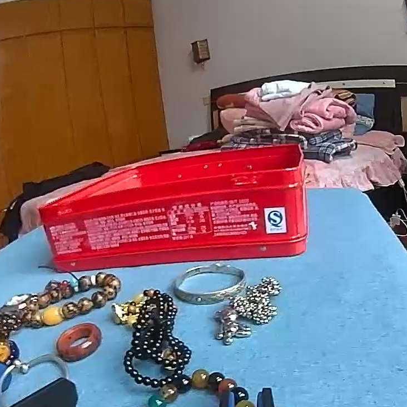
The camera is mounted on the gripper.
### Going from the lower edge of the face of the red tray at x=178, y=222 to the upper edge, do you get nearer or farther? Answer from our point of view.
nearer

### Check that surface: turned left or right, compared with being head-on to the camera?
left

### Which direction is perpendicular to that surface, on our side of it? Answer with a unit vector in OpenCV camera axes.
(-0.26, 0.22, -0.94)

